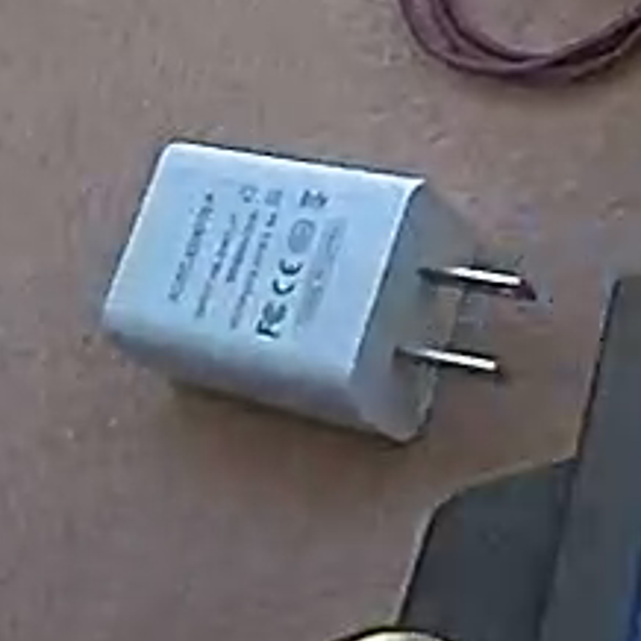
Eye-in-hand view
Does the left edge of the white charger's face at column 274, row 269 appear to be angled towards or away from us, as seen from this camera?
away
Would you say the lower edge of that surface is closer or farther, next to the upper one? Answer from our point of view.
closer
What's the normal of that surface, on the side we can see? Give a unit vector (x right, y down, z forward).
[-0.47, -0.34, -0.81]
